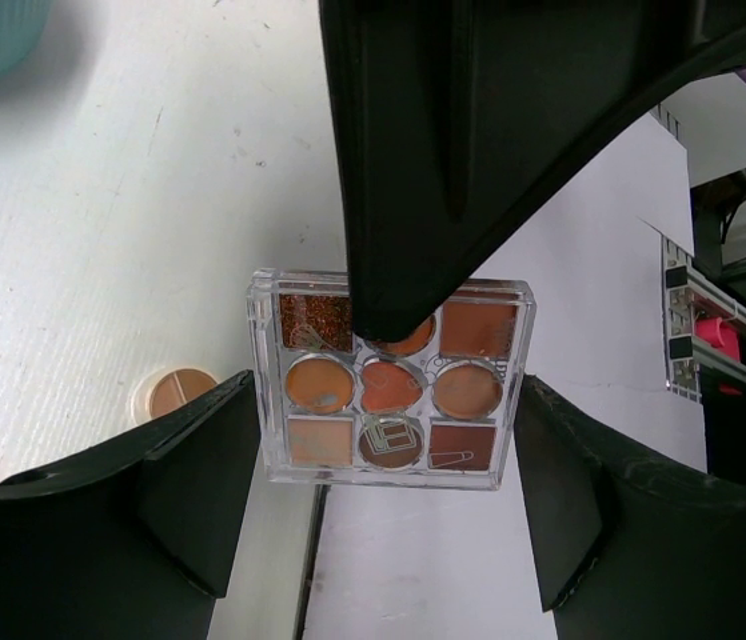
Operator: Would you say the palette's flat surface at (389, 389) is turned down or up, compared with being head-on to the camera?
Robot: down
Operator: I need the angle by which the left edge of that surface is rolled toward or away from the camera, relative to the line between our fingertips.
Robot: 1 degree toward
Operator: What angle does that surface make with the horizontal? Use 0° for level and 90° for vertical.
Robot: 54 degrees
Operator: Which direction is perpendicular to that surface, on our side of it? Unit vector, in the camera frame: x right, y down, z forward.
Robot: [-0.05, 0.47, -0.88]
